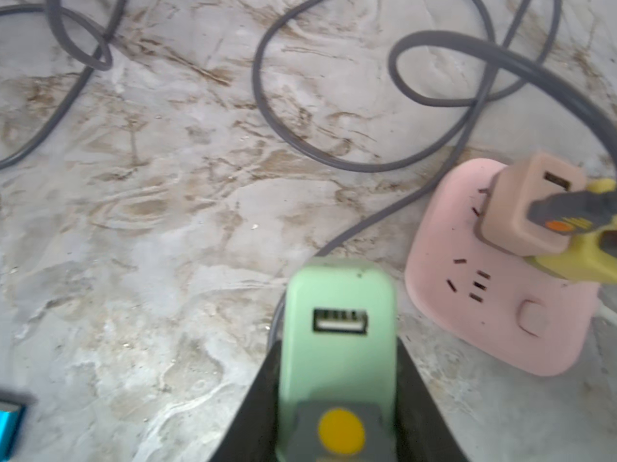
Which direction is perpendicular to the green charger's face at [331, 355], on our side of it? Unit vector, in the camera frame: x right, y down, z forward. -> [-0.11, -0.04, -0.99]
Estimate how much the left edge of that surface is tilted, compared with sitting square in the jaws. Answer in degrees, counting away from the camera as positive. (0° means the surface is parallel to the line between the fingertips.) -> 1
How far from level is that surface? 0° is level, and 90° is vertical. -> 3 deg.
